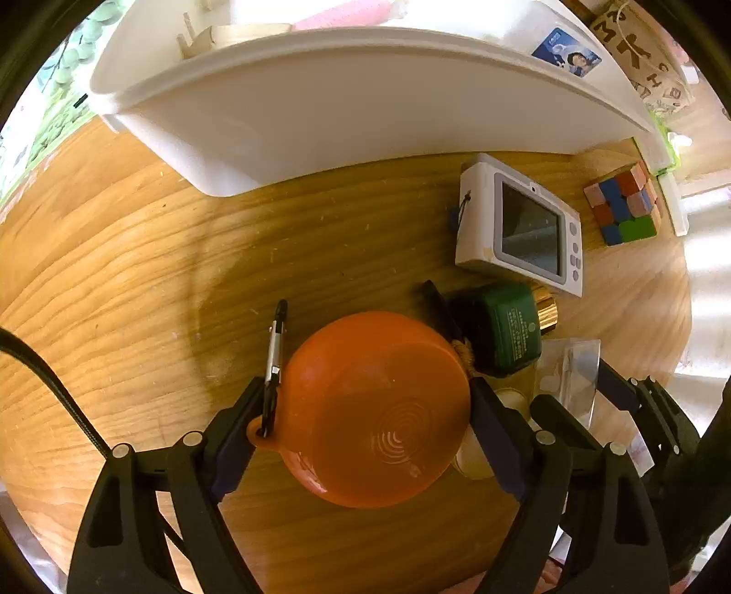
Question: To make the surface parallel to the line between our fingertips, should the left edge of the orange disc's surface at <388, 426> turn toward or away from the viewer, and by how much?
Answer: Turn it away from the viewer by 20°

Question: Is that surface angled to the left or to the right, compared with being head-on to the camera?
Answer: To the right

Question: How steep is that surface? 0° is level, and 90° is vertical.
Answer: 10°

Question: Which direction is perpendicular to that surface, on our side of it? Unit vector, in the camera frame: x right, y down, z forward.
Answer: (0.36, 0.00, -0.93)

